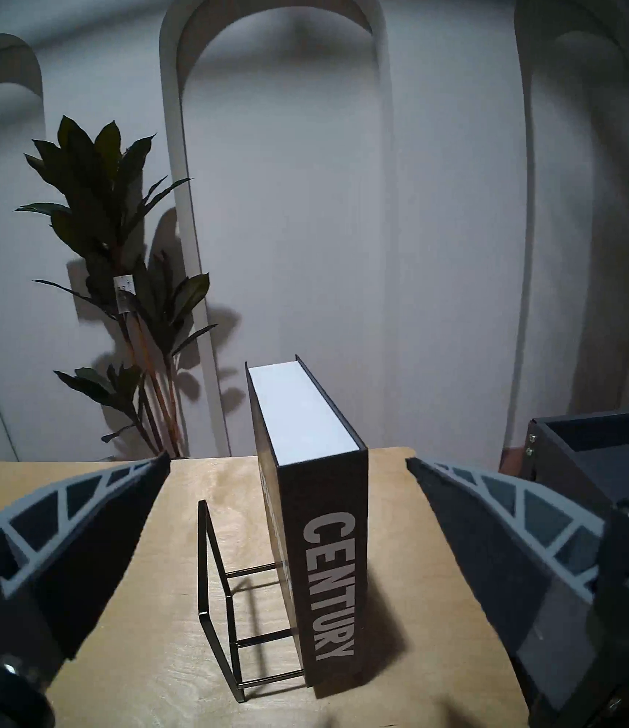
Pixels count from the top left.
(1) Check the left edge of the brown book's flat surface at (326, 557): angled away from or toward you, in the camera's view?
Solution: toward
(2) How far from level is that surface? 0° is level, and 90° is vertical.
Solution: 90°
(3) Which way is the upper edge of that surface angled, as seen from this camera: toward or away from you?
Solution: toward
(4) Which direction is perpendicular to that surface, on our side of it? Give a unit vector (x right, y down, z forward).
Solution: x=0.26, y=0.33, z=-0.91
